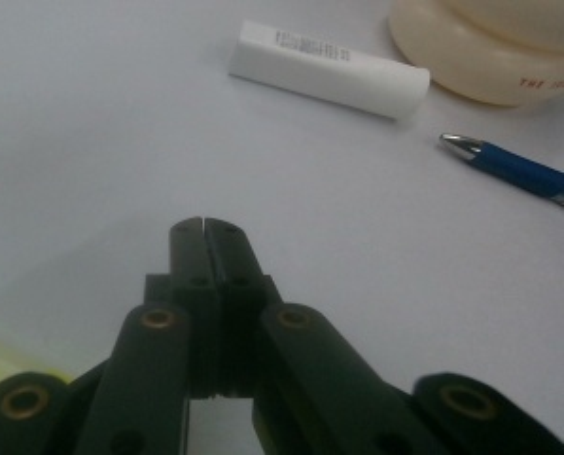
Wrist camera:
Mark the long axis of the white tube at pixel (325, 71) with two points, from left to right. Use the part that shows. (235, 47) and (424, 99)
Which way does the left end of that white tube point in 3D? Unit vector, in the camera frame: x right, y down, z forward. (-0.93, -0.28, -0.22)
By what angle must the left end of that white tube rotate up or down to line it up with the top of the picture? turn it 15 degrees down
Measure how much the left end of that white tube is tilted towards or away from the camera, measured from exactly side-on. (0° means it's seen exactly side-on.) 12 degrees towards the camera
